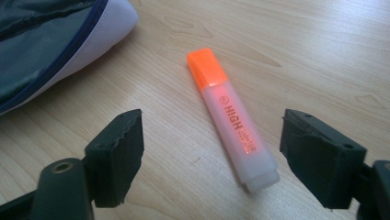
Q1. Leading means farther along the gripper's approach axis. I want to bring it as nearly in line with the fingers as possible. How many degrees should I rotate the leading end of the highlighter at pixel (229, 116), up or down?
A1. Turn it down by 41 degrees.

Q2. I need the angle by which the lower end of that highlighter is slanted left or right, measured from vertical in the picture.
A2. Right by 25 degrees.

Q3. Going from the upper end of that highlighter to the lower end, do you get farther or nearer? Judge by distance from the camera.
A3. Nearer.

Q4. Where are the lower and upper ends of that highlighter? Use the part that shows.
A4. (263, 188) and (198, 48)

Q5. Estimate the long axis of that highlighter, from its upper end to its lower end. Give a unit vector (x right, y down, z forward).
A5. x=0.31, y=0.82, z=-0.49

